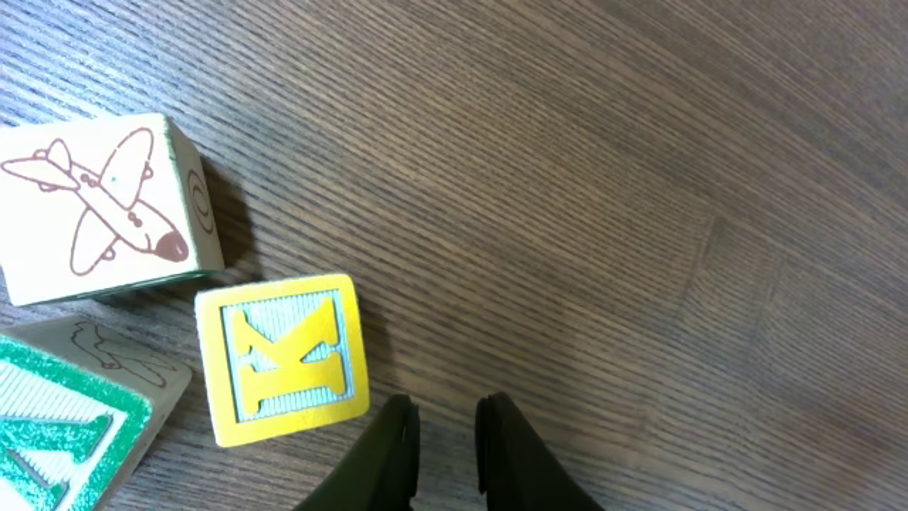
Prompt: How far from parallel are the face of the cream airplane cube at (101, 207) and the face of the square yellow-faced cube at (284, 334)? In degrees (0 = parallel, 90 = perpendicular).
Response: 1 degree.

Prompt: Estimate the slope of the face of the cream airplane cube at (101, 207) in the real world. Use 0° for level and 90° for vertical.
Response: 0 degrees.

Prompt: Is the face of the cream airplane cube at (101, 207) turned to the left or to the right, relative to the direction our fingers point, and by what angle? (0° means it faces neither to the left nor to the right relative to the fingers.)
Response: 21 degrees to the right.

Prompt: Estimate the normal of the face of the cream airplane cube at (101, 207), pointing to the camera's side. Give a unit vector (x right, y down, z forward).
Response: x=0.32, y=-0.05, z=-0.95

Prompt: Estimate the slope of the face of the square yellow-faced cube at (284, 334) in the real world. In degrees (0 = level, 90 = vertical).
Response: 1 degree.

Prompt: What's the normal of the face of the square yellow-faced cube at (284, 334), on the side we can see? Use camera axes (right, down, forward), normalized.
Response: x=0.31, y=-0.06, z=-0.95

